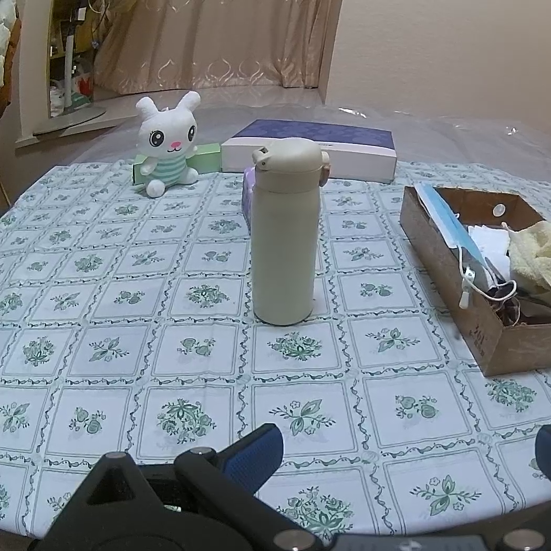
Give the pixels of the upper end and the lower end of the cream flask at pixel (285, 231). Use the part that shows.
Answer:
(294, 137) and (281, 325)
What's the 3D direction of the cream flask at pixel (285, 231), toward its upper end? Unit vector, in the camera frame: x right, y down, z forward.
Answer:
x=0.02, y=-0.86, z=-0.51
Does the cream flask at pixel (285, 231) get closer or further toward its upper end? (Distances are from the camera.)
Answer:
Closer
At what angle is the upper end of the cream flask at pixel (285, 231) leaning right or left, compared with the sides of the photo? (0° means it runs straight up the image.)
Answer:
4° right
